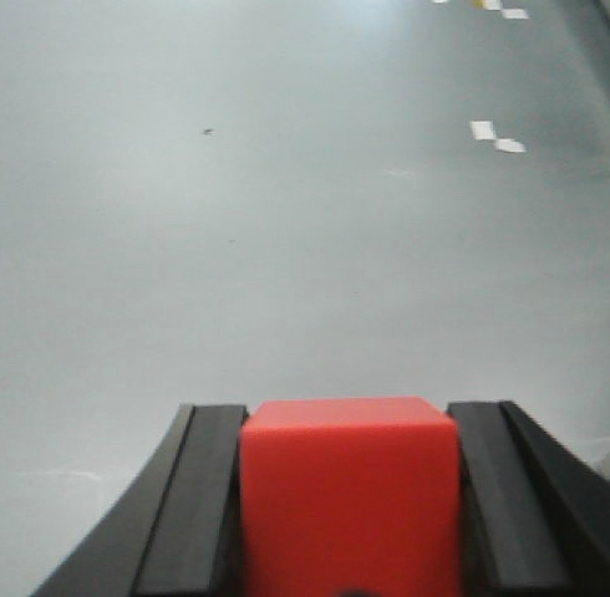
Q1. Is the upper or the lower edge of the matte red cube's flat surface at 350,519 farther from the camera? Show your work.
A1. Normal (right, down, forward): x=0.01, y=0.12, z=-0.99
Result: lower

